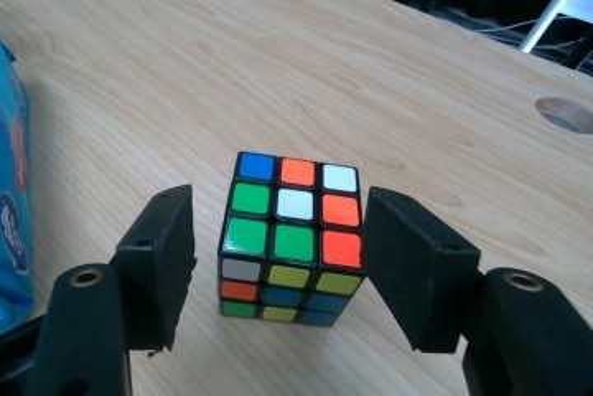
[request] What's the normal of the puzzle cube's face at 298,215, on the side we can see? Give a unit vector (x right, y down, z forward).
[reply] [0.17, -0.63, -0.76]
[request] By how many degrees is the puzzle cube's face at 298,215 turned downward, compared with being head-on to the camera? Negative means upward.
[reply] -37
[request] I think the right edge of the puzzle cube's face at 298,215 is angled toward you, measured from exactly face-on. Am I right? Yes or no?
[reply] no
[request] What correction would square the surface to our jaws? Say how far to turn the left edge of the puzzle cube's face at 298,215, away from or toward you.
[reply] turn it 3° away from me
